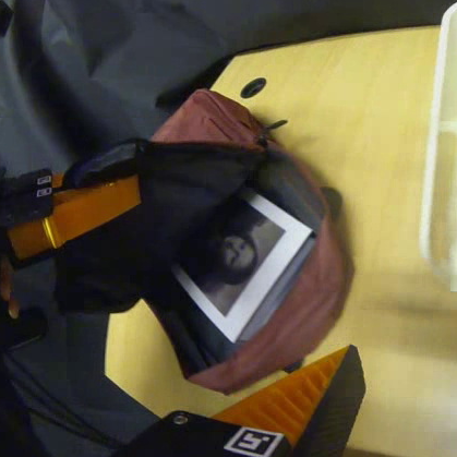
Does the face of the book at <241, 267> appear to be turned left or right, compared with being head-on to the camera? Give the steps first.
Normal (right, down, forward): (-0.66, -0.23, -0.72)
Result: left
